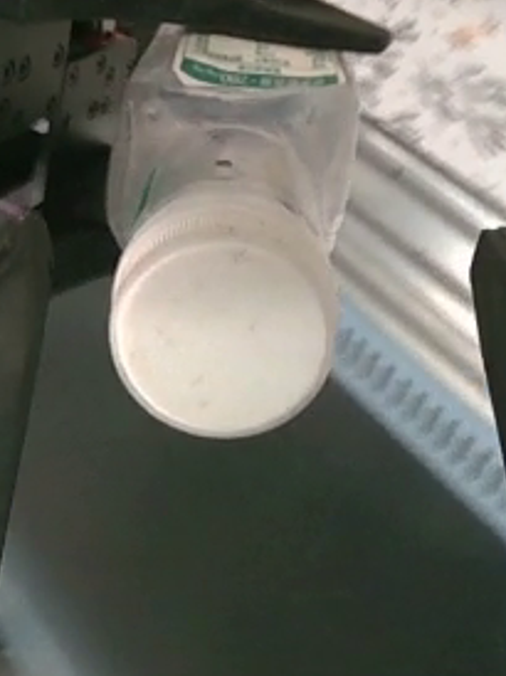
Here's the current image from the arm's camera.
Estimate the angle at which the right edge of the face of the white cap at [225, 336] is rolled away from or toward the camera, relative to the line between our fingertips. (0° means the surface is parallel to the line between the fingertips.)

2° toward.

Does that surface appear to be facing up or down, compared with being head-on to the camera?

Down.

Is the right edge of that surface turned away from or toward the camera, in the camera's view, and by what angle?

5° toward.

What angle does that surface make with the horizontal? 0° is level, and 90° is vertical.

42°.

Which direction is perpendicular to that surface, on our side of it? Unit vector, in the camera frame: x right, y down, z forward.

x=-0.05, y=0.38, z=-0.92

